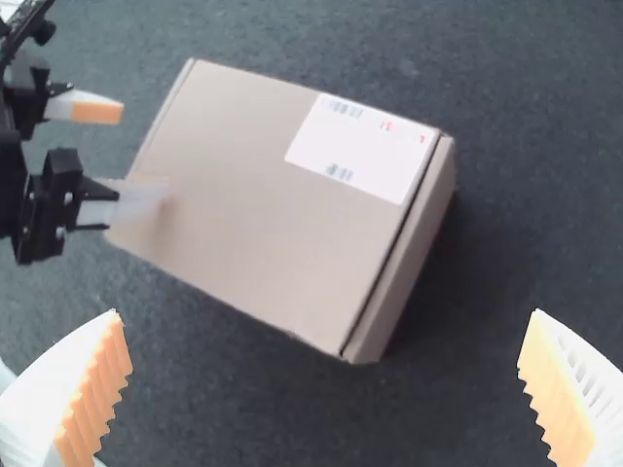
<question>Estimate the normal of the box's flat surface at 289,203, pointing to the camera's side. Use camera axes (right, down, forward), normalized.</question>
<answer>x=-0.29, y=-0.20, z=-0.93</answer>
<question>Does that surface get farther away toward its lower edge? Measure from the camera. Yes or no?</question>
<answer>no</answer>
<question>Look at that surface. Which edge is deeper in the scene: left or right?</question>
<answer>left</answer>
